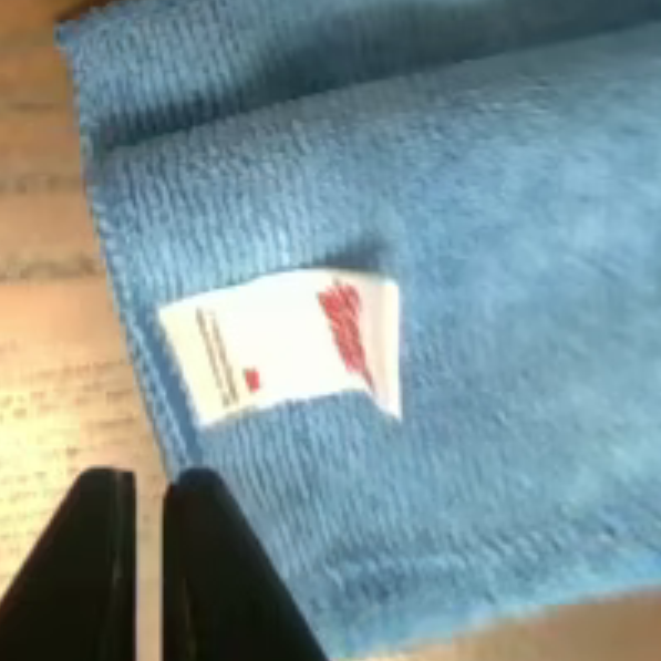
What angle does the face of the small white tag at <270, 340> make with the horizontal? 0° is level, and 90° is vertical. 7°
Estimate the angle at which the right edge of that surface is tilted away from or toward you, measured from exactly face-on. away from me by 2°
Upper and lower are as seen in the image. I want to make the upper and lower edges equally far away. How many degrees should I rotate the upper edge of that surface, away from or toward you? turn it away from me by 29°
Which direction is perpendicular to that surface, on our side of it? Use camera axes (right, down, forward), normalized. x=0.08, y=0.48, z=-0.88
